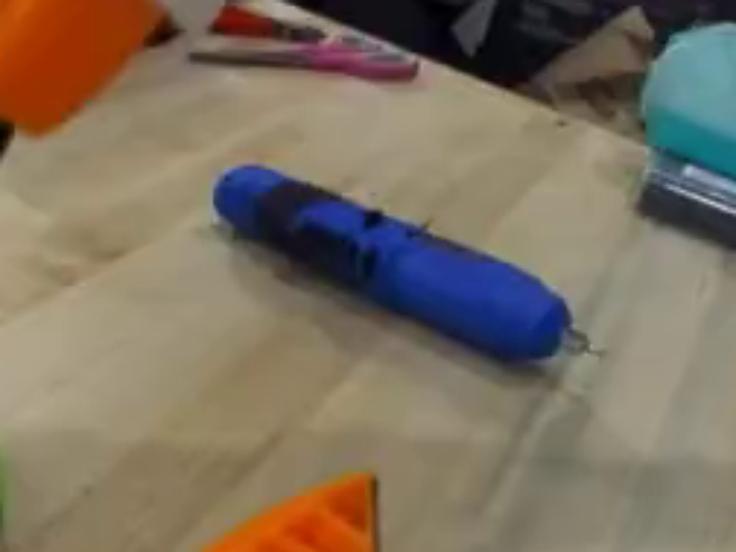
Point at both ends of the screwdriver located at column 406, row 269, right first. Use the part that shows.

column 590, row 352 and column 217, row 184

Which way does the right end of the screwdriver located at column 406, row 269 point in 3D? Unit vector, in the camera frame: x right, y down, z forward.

x=0.86, y=0.38, z=-0.33

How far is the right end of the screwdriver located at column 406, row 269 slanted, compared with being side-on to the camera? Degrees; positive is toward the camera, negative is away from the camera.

18

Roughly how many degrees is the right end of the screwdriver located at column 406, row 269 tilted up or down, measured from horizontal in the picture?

24 degrees down

